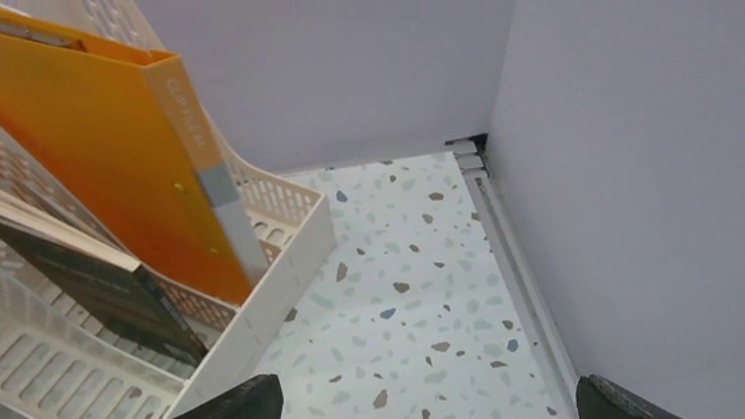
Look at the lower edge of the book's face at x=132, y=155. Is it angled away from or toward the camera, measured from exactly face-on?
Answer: Away.
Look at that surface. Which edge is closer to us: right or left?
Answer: Right.
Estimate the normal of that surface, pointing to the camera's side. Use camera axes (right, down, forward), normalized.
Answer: x=-0.31, y=0.74, z=-0.59
